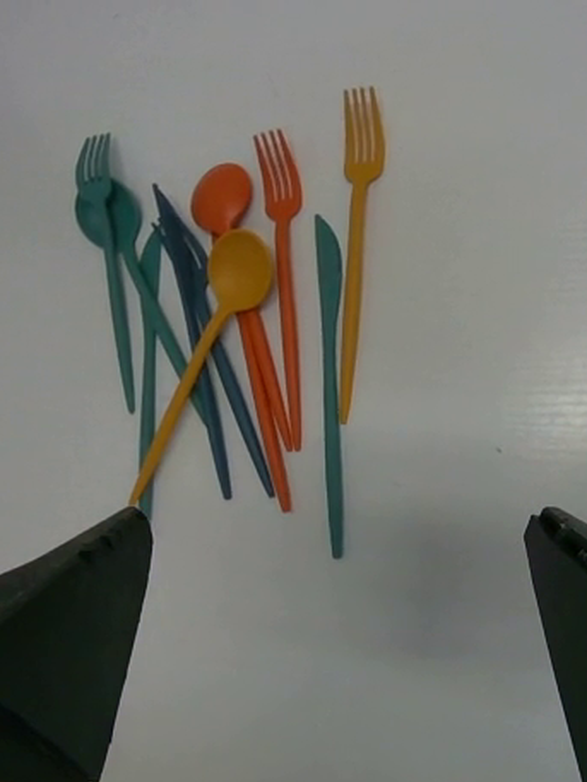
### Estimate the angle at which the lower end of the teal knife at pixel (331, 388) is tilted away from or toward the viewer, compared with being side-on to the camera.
Toward by 6 deg.

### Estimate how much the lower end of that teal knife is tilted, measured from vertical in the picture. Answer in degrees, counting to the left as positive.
-1

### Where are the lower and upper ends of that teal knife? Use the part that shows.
(335, 558) and (327, 216)

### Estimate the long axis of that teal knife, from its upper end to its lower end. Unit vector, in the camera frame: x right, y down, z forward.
x=0.02, y=1.00, z=-0.10

